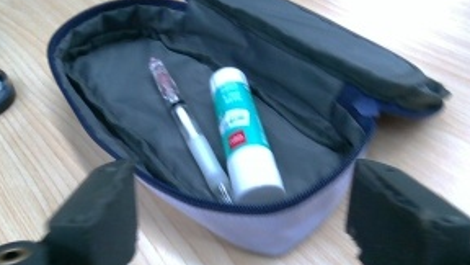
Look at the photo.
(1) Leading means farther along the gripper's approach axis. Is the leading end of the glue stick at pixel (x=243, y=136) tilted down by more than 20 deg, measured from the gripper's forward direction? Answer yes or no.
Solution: No
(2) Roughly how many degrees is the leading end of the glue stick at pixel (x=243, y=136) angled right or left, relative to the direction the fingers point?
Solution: Left by 9 deg
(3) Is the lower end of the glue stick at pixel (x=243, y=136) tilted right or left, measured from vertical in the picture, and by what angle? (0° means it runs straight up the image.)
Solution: Right by 15 deg
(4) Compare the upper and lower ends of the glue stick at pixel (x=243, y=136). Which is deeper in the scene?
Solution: The upper end
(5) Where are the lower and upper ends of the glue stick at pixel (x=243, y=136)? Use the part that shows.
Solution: (x=261, y=205) and (x=225, y=67)
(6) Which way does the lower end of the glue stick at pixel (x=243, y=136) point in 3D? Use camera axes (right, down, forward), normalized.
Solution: [0.17, 0.70, -0.70]
